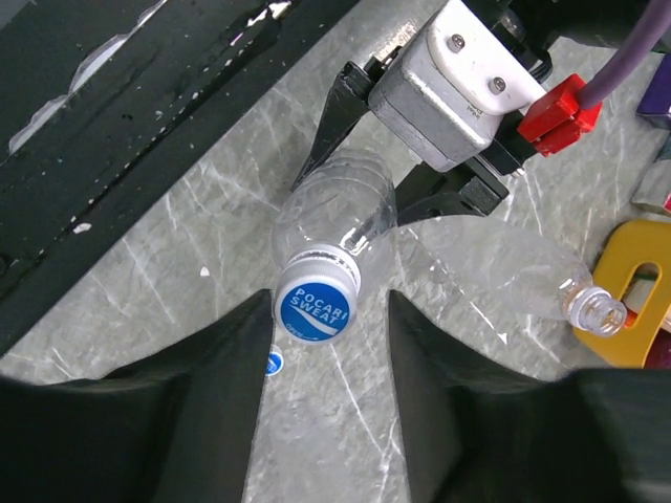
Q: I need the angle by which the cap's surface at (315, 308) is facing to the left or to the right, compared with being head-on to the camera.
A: 4 deg to the left
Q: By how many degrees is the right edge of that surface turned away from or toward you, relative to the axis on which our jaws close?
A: 1 deg away from me
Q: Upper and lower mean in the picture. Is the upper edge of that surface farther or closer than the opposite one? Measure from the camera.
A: closer
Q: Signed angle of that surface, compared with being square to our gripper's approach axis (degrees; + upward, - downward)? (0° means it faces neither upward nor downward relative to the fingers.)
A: 28
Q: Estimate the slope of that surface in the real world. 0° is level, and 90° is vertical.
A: 19 deg
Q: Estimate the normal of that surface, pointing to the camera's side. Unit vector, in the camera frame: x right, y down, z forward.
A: x=-0.01, y=0.39, z=-0.92
